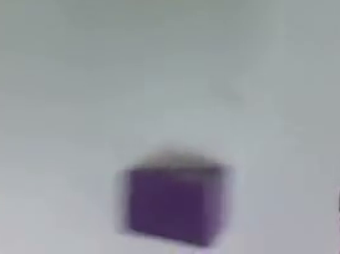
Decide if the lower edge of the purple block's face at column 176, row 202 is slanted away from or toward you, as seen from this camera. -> Away.
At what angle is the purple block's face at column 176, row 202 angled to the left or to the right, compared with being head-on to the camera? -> Right by 30 deg.
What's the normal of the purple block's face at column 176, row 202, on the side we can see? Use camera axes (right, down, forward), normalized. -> [0.48, 0.17, -0.86]
